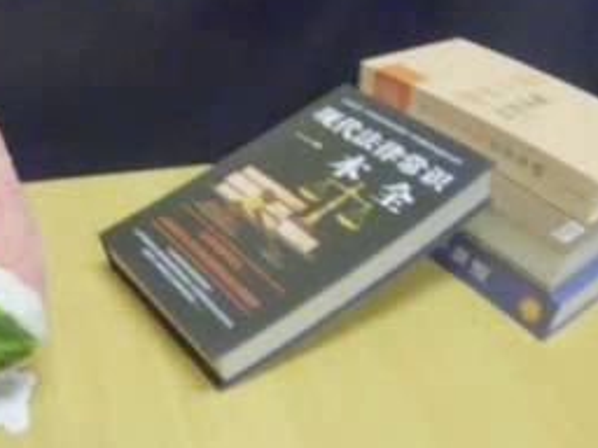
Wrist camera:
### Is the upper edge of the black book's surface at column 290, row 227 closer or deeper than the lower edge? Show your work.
Normal (right, down, forward): [-0.12, -0.69, -0.71]
Result: deeper

